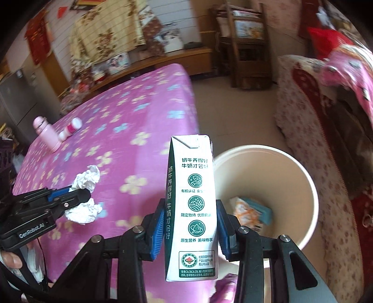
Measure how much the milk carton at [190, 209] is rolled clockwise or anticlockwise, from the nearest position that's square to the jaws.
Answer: 2 deg anticlockwise
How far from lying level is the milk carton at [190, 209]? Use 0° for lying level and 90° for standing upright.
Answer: 10 deg
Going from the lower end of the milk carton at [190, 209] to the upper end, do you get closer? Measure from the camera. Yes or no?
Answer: No
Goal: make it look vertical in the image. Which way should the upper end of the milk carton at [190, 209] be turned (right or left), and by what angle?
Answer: Turn it 2 deg right
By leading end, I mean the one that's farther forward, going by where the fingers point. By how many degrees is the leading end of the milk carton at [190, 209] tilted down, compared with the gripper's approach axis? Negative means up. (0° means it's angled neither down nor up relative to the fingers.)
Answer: -49
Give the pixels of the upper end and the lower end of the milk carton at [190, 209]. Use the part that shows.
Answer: [188, 134] and [192, 281]
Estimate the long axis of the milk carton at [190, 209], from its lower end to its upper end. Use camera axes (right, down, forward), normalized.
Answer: (-0.02, -0.86, 0.52)
